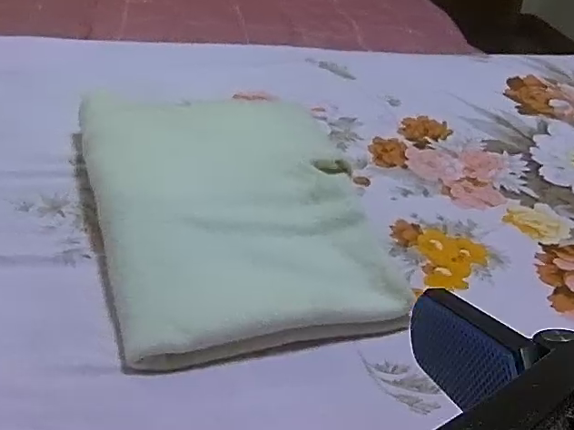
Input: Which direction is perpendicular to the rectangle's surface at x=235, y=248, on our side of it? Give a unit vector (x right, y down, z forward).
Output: x=0.16, y=-0.75, z=-0.64
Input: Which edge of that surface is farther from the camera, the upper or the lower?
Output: upper
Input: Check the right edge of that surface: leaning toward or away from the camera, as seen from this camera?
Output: away
